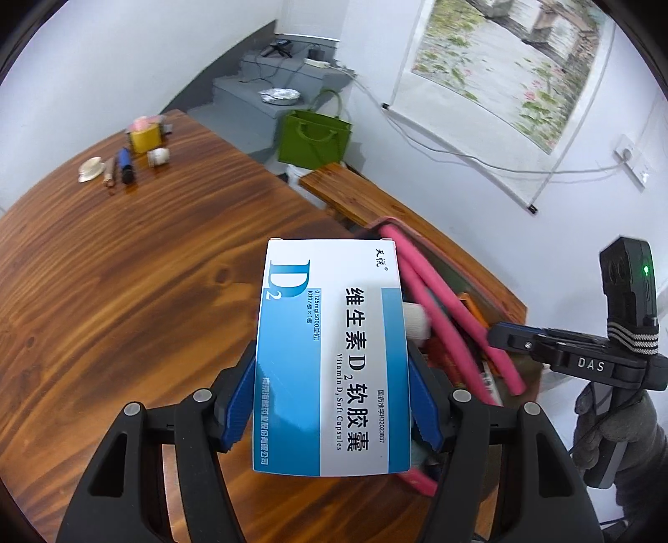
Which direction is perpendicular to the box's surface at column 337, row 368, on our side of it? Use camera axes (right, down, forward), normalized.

[0.02, -0.48, -0.88]

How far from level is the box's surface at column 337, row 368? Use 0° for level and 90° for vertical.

13°

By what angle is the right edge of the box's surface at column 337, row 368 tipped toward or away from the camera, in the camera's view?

2° away

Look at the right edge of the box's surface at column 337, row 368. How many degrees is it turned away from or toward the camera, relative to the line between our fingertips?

1° toward

